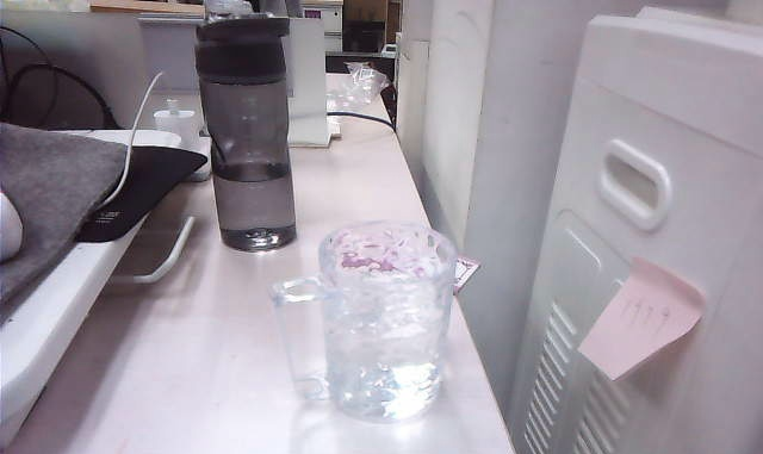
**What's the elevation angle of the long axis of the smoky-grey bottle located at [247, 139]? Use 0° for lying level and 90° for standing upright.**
89 degrees.

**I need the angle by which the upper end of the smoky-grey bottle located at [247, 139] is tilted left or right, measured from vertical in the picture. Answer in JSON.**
{"direction": "left", "degrees": 7}

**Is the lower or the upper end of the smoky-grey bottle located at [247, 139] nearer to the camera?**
Upper.

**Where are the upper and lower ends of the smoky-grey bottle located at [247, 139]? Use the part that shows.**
[232, 13] and [260, 250]

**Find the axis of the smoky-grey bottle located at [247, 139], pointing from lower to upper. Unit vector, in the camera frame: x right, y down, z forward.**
[0.02, -0.90, -0.44]

